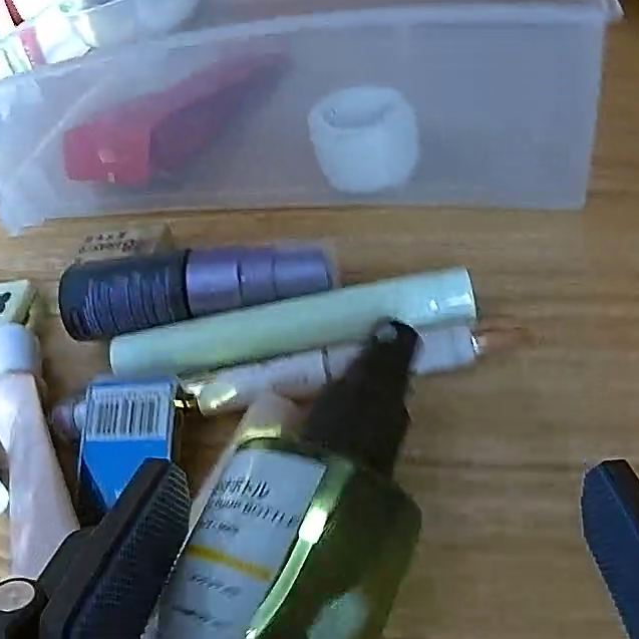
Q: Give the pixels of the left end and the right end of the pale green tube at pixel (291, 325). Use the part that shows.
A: (110, 363) and (472, 287)
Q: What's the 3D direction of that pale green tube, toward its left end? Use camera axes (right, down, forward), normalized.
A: x=-0.97, y=0.20, z=0.12
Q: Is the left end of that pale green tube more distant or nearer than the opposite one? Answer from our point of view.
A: more distant
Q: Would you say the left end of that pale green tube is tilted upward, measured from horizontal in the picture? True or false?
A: false
